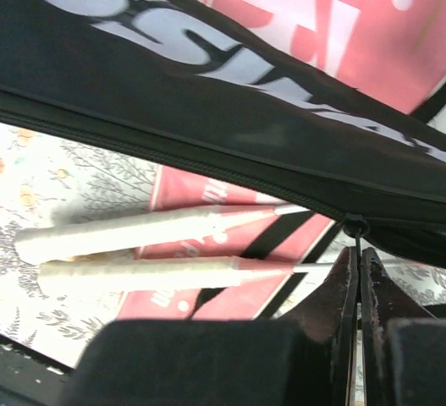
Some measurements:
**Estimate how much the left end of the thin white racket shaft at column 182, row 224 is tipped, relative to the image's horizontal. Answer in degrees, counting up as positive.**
-9

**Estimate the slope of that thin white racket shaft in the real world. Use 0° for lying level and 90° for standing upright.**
4°

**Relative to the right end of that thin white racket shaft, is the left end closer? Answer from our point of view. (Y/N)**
N

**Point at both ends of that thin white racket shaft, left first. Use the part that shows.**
column 15, row 250 and column 305, row 205

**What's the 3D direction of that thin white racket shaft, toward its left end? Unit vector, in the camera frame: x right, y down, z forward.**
(-0.94, 0.15, 0.32)

